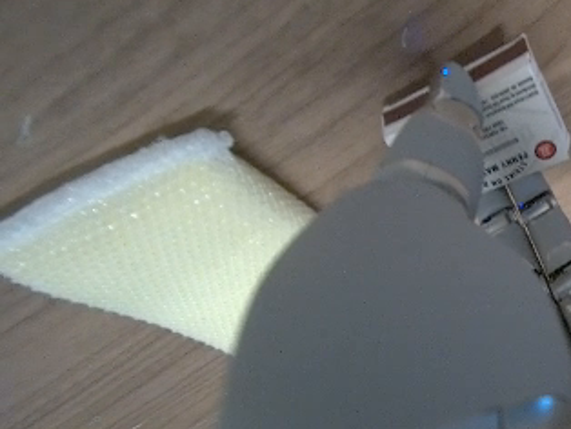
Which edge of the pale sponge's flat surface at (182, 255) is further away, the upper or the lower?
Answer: The lower edge
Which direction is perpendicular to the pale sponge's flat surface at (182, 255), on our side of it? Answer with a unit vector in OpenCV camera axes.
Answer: (0.04, 0.71, -0.70)
